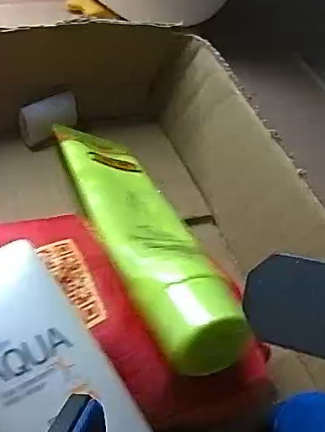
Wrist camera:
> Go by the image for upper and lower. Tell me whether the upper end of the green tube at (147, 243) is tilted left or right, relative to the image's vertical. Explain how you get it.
Ends: upper (72, 116); lower (226, 369)
Result: Left.
